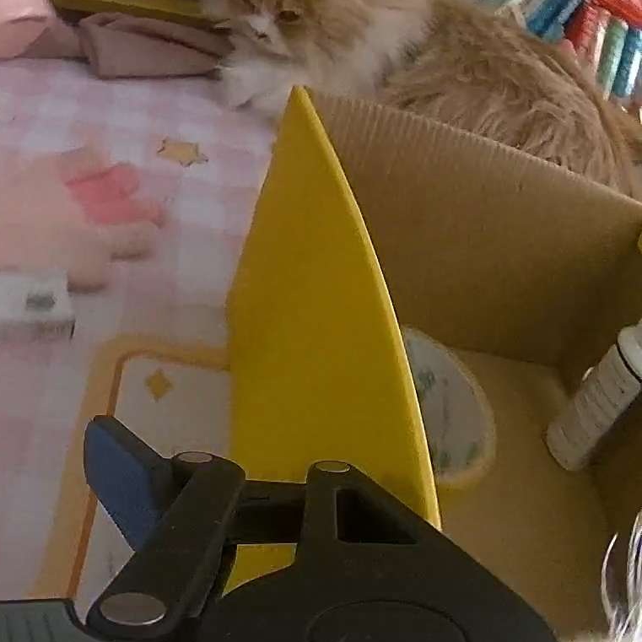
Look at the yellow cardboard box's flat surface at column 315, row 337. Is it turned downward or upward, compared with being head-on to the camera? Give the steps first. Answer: Normal (right, down, forward): (-0.92, -0.17, -0.37)
Result: Upward.
